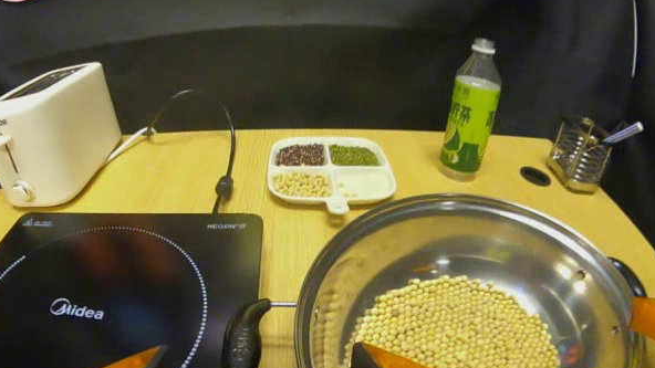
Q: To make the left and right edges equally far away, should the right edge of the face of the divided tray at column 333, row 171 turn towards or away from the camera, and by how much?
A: Turn it 5° towards the camera
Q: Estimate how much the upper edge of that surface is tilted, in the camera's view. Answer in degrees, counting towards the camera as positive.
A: -57
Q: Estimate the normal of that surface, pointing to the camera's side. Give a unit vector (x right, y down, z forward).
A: [0.04, -0.81, -0.58]
